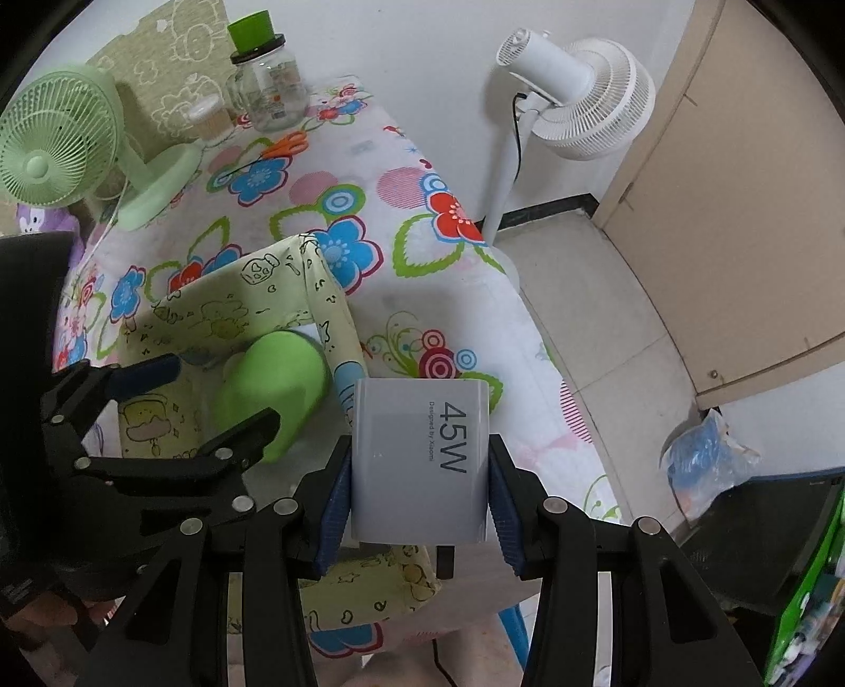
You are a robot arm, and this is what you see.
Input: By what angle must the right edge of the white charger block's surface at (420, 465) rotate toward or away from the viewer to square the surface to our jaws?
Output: Turn it toward the viewer by 2 degrees
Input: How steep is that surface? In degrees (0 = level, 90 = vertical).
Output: 4 degrees
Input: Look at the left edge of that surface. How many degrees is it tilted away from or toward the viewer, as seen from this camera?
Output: Toward the viewer by 2 degrees
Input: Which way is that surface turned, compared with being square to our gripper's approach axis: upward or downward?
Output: Upward
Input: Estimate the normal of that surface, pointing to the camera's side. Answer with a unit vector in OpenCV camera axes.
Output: [0.04, -0.30, -0.95]
